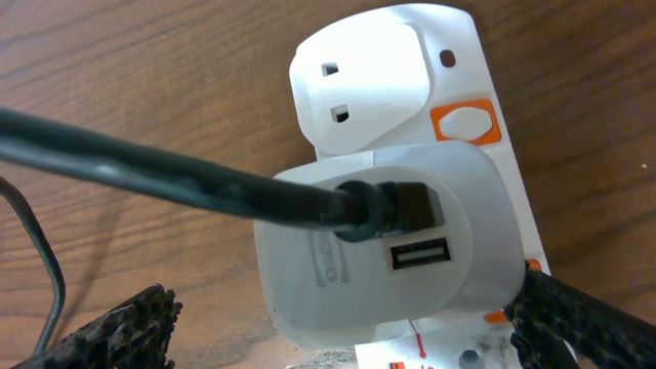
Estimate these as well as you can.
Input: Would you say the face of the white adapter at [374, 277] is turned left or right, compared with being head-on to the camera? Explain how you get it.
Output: Normal (right, down, forward): x=-0.27, y=-0.07, z=-0.96
Result: Left.
